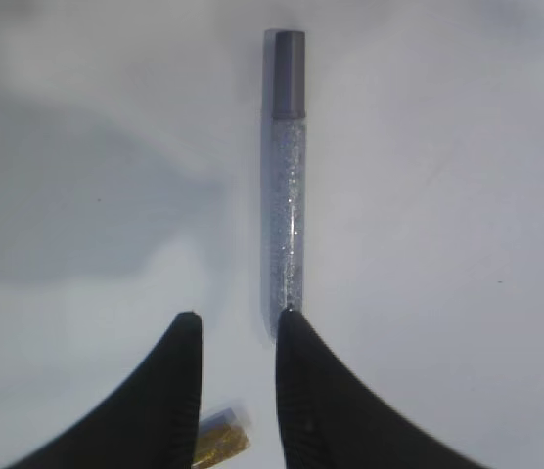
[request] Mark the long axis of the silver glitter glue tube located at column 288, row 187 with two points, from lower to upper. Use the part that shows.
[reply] column 287, row 336 and column 289, row 31
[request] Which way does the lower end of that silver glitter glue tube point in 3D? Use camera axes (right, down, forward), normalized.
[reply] (0.00, 0.97, 0.23)
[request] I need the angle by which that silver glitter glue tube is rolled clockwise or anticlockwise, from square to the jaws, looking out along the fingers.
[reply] anticlockwise by 2 degrees
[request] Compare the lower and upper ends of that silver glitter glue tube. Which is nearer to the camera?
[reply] the upper end
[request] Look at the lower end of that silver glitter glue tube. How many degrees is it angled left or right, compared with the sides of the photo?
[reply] 0 degrees
